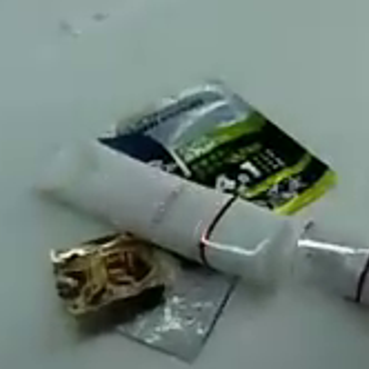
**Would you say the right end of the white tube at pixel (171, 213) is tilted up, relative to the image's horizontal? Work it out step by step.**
Ends: right (292, 258); left (53, 159)
Result: No.

